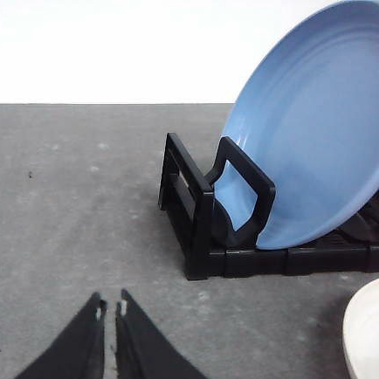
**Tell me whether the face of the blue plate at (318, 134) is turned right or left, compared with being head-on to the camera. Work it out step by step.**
Normal (right, down, forward): x=-0.88, y=-0.25, z=-0.40
Result: left

